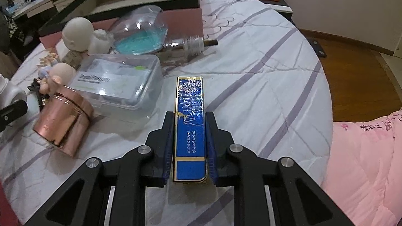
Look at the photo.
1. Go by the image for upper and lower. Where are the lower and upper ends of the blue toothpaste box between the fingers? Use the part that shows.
(189, 183) and (189, 76)
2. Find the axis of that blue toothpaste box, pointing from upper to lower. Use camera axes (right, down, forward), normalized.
(0.04, 0.84, -0.53)
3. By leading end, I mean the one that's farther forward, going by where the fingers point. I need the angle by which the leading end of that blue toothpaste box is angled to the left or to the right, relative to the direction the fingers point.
0 degrees
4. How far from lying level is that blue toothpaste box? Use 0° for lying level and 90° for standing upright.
0 degrees
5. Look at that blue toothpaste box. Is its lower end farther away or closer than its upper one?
Closer
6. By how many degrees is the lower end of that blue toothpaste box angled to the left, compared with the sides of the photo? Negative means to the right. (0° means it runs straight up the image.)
0
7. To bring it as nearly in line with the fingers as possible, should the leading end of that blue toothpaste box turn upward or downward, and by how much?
Turn it downward by 30 degrees
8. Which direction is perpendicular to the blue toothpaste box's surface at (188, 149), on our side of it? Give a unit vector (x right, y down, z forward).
(0.07, -0.51, -0.86)
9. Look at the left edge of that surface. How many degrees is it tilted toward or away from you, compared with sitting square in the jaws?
0 degrees
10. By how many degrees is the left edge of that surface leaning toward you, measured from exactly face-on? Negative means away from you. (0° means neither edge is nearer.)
1
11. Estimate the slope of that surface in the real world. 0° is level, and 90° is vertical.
6 degrees
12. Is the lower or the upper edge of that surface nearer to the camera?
The lower edge
